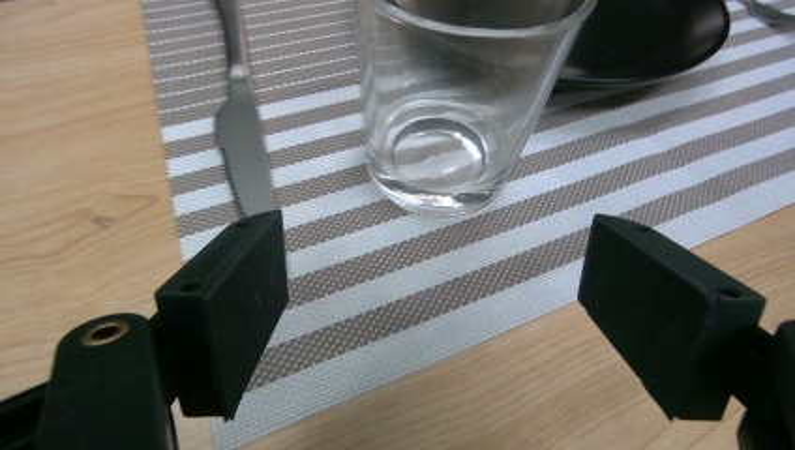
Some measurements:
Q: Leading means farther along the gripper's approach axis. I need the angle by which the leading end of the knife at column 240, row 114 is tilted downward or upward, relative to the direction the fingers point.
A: upward by 41 degrees
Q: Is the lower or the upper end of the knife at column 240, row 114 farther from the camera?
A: the upper end
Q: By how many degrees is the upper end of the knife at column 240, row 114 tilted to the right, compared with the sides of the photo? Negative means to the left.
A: -5
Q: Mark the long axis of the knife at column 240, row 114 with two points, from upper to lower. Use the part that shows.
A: column 231, row 0 and column 249, row 215
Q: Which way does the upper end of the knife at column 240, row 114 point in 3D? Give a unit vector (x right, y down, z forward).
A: x=-0.25, y=-0.82, z=0.51
